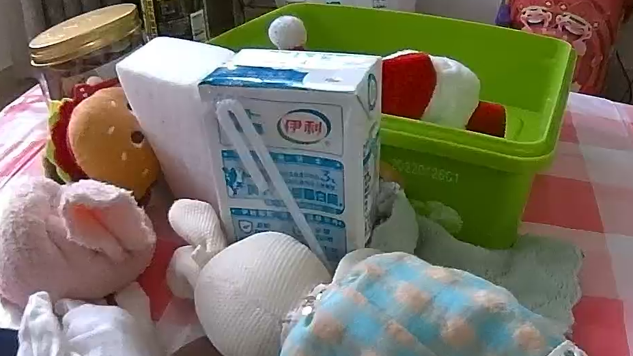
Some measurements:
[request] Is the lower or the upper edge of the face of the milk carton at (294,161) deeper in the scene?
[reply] the lower edge
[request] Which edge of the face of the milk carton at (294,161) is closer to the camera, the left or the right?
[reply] the right edge
